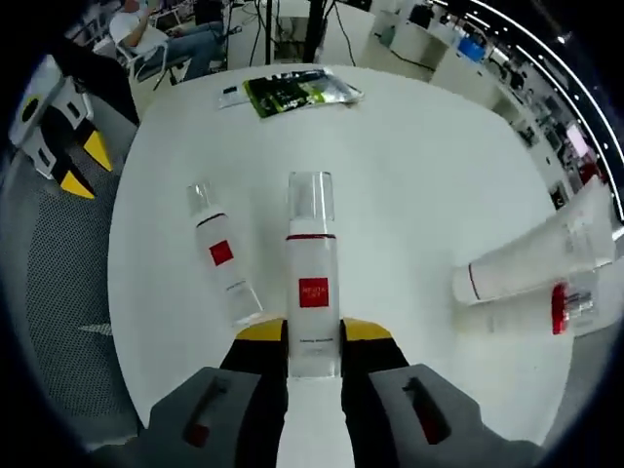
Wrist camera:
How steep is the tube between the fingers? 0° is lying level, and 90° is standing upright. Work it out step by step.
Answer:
Ends: upper (x=311, y=172); lower (x=315, y=376)
Axis, lower to upper (right, down, forward): [-0.01, -0.97, 0.23]
Up: [0.13, -0.34, -0.93]
Result: 6 deg
